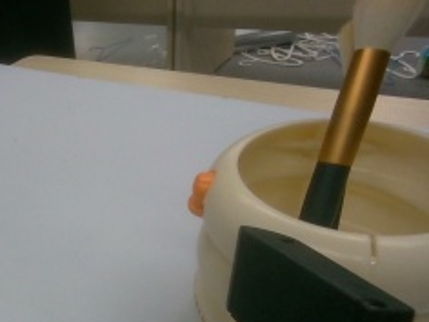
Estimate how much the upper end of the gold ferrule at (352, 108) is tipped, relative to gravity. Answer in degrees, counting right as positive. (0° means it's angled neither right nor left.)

0

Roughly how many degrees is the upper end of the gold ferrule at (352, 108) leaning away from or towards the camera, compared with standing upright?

Away by 32°

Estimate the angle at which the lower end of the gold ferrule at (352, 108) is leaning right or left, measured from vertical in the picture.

Left by 20°

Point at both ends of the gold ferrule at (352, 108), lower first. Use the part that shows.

(333, 163) and (374, 48)

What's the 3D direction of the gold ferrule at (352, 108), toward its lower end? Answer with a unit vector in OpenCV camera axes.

x=-0.22, y=0.97, z=0.05

